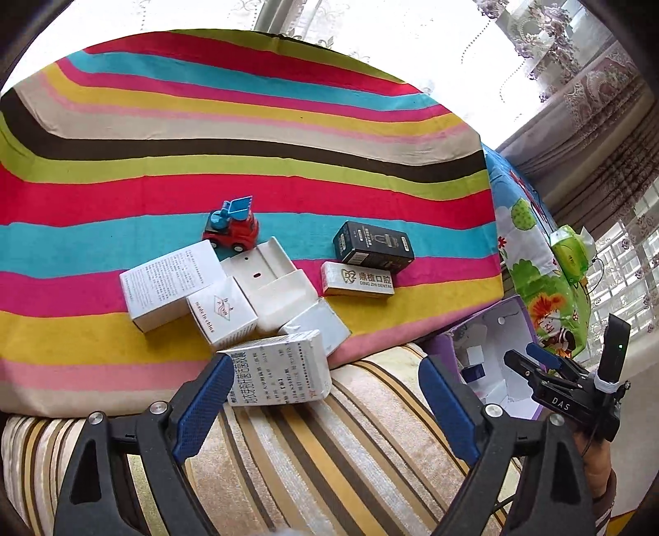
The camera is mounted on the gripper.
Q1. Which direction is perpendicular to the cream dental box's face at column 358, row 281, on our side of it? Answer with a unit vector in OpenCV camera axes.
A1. x=0.39, y=-0.50, z=-0.78

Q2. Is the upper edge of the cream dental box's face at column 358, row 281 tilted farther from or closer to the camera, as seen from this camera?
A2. Farther

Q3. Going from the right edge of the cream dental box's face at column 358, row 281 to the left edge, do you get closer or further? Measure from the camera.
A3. Closer

